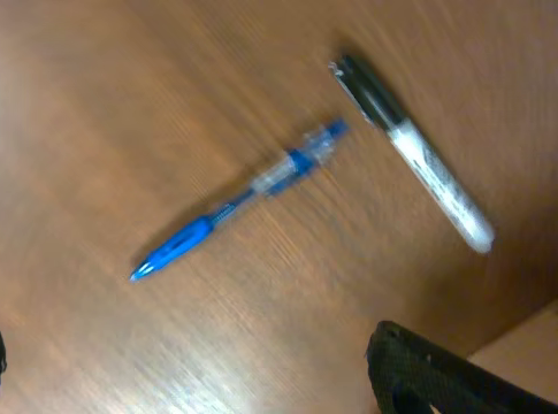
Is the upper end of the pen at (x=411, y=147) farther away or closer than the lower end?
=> closer
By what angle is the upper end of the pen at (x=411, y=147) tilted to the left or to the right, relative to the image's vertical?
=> 39 degrees to the left
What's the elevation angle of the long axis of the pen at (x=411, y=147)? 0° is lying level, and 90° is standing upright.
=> 1 degree
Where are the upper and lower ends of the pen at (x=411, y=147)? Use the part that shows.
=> (x=338, y=56) and (x=493, y=249)
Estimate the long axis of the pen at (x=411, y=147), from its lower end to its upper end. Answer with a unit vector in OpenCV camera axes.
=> [-0.63, -0.71, -0.30]
